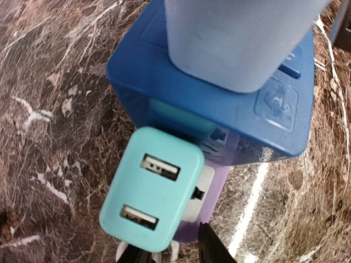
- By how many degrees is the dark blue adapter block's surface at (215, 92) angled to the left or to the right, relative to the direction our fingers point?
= 2 degrees to the right
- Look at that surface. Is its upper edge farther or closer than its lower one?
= farther
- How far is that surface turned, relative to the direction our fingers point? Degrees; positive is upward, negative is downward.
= 32
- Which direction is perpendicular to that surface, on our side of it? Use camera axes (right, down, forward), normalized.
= (0.04, -0.14, -0.99)
